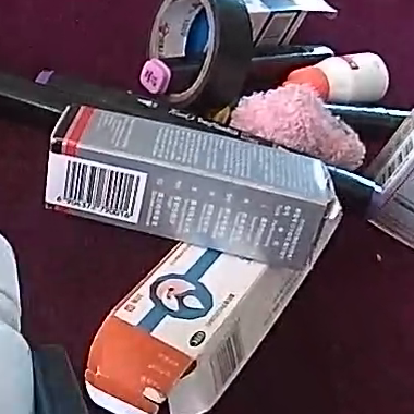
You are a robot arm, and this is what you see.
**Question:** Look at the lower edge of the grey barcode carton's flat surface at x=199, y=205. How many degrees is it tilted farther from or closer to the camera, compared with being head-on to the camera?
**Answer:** farther from the camera by 36°

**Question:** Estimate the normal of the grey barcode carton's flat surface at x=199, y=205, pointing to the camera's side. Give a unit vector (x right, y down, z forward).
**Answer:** x=-0.03, y=0.58, z=-0.81

